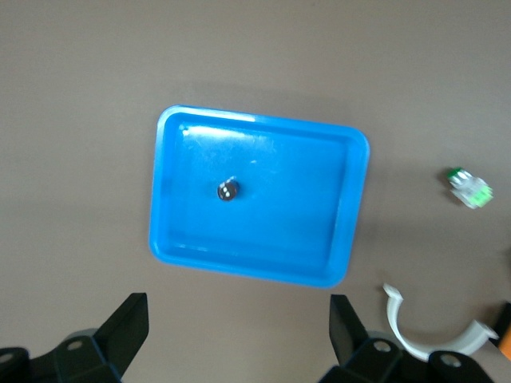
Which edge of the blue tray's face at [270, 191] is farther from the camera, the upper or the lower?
Lower
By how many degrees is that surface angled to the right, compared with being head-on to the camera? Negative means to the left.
-1
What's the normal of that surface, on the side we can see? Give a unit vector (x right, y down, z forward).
(-0.06, 0.16, -0.99)
